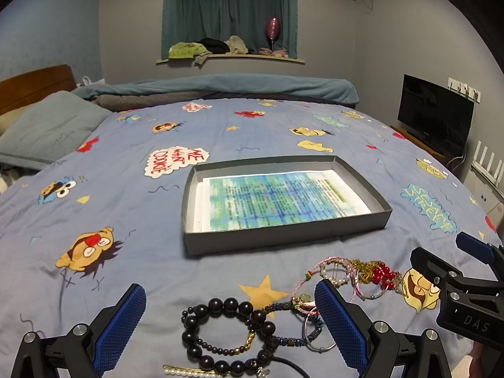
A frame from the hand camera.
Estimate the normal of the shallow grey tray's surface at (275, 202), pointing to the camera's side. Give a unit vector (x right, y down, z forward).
x=0.00, y=-0.84, z=-0.54

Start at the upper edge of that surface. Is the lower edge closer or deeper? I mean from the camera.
closer

